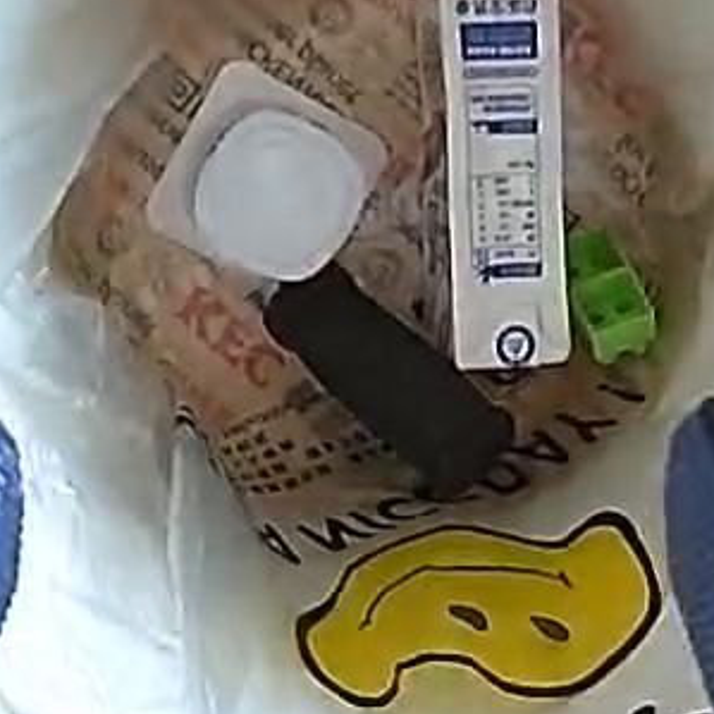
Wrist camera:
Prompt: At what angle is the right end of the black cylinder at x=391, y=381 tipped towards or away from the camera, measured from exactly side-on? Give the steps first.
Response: Ends: right x=500, y=481; left x=283, y=279
Axis, left to right (right, down, forward): x=0.72, y=0.68, z=-0.14
Result: towards the camera by 7 degrees

